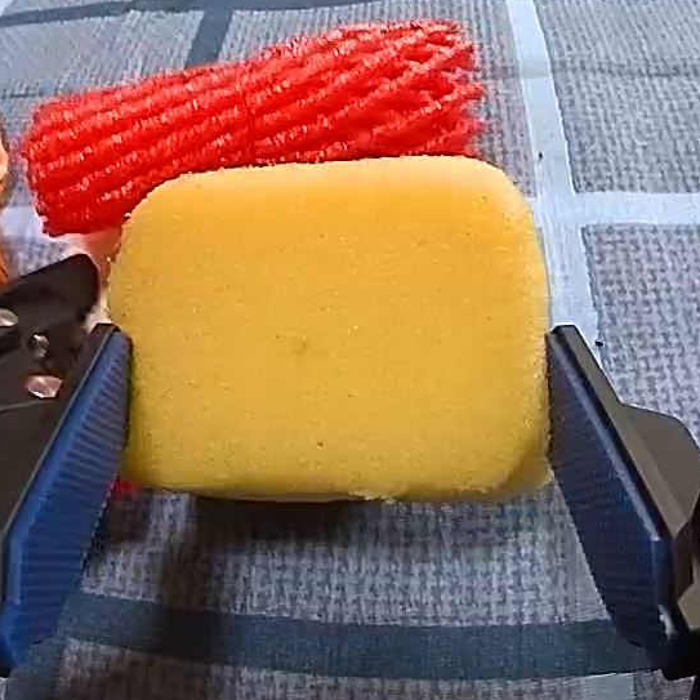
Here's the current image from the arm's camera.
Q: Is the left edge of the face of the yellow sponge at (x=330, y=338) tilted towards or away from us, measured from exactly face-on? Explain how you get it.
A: Normal (right, down, forward): x=-0.23, y=-0.10, z=-0.97
Result: Away
